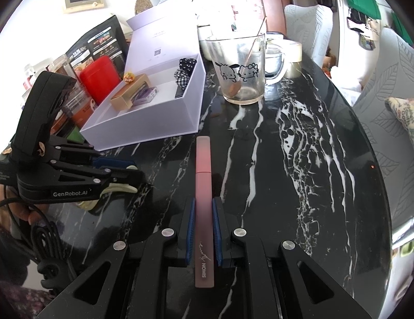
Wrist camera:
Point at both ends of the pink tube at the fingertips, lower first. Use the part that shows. <205, 287> and <202, 136>
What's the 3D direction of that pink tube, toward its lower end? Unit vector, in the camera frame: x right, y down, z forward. x=0.03, y=0.83, z=-0.56
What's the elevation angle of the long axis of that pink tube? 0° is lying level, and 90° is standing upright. 5°
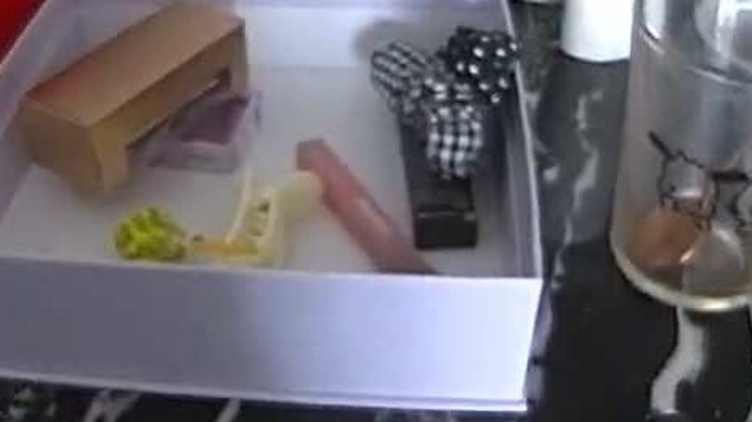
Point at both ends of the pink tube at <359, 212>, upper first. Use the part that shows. <303, 140> and <416, 283>
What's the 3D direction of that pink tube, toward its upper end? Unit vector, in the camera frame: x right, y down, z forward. x=-0.48, y=-0.59, z=0.65
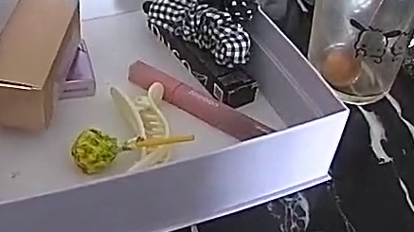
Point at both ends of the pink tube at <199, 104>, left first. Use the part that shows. <130, 64> and <267, 144>
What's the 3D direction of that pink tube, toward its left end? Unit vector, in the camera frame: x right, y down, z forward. x=-0.82, y=-0.48, z=0.33
